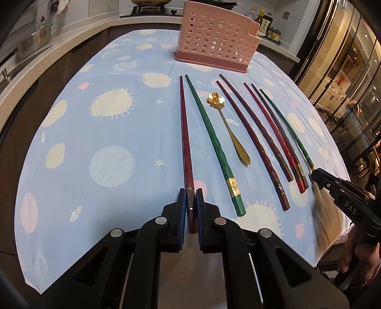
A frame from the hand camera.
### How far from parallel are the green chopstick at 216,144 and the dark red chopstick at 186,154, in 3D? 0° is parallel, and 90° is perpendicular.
10°.

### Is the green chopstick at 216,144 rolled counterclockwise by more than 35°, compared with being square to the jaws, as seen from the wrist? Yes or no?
No.

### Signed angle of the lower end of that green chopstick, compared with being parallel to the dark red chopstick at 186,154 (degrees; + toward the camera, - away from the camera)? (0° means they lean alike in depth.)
-6

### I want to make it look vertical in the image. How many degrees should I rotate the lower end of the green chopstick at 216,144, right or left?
Turn it 22° left.

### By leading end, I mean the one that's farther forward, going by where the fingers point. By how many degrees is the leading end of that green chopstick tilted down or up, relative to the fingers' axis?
45° up.

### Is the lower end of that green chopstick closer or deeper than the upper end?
Closer.

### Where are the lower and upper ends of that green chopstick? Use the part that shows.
242,215 and 185,74

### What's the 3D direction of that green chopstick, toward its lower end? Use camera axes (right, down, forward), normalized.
(0.24, 0.84, -0.48)

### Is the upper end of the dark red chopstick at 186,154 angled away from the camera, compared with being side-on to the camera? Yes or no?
Yes.

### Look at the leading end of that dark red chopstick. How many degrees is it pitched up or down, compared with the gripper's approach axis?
42° up.

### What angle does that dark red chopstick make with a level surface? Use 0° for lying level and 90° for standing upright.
2°.

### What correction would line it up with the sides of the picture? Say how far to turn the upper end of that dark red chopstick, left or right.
Turn it 5° right.

